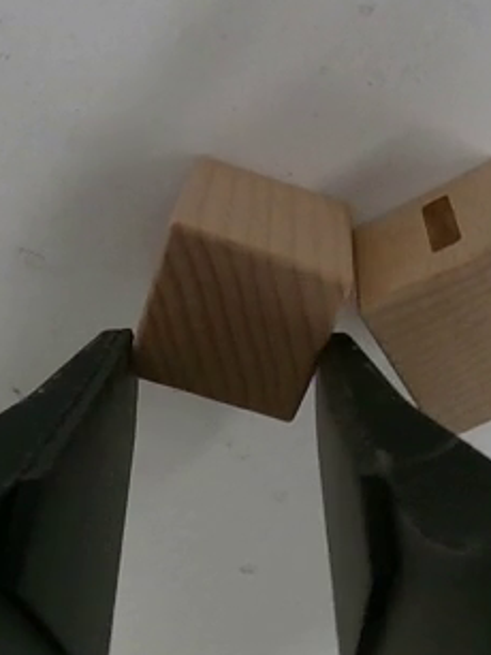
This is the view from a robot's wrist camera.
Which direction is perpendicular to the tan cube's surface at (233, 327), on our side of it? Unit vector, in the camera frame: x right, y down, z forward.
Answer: x=-0.10, y=0.52, z=-0.85
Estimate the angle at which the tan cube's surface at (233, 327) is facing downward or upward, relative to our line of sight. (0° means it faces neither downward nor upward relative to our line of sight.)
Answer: 31° down
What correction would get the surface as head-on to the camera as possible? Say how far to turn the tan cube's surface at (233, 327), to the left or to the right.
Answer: Turn it 8° right
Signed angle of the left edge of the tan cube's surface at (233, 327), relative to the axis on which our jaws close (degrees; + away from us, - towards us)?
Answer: 5
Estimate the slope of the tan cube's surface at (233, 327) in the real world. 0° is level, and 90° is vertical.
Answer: 1°
